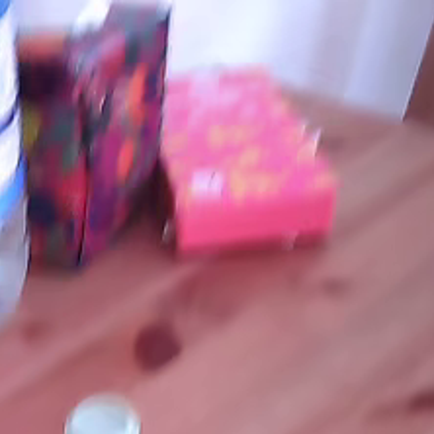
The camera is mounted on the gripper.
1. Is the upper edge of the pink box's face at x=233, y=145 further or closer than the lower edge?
Further.
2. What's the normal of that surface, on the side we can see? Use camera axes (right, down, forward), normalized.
x=0.05, y=-0.86, z=-0.50
